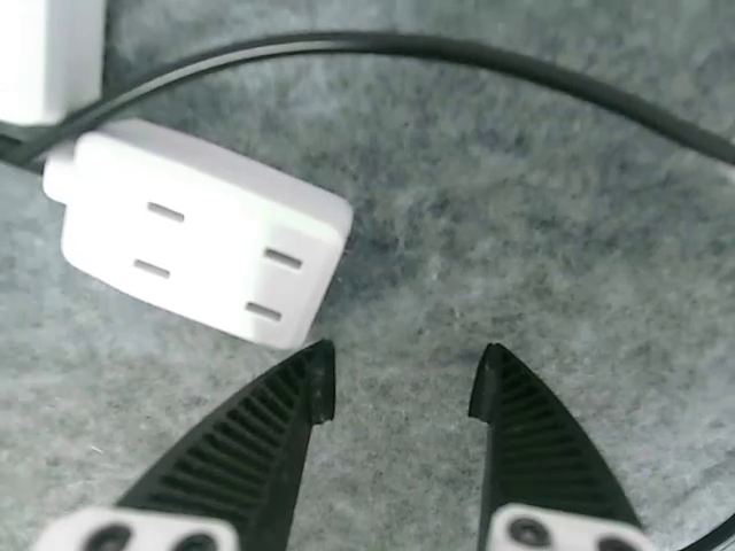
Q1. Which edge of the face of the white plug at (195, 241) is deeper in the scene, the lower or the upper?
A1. Lower

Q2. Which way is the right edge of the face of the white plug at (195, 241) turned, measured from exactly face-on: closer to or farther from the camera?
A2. Closer

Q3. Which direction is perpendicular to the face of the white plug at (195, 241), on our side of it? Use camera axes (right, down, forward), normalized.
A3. (-0.15, 0.38, -0.91)

